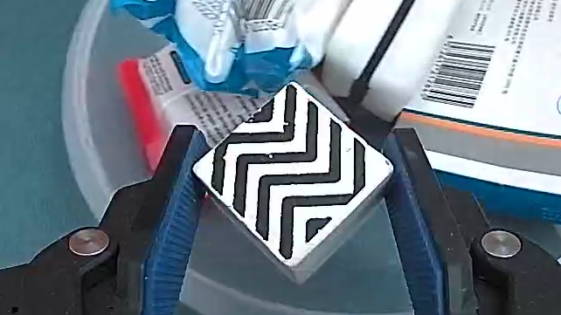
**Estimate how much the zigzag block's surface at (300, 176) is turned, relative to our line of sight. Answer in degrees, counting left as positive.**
7

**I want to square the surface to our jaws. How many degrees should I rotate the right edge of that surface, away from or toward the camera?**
turn it away from the camera by 8°

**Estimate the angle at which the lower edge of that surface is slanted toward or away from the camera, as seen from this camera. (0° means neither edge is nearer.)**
toward by 19°

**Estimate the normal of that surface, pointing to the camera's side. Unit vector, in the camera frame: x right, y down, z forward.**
[-0.15, -0.36, -0.92]

